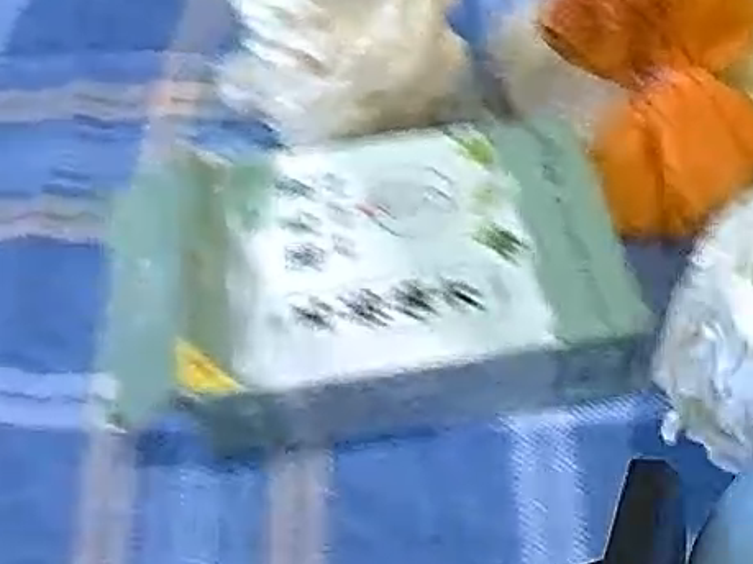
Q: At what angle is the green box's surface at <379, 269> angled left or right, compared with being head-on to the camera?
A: 5° left
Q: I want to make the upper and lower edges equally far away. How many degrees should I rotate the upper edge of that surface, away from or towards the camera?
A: turn it 36° towards the camera
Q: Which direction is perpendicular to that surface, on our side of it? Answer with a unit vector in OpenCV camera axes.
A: (-0.07, -0.58, -0.81)
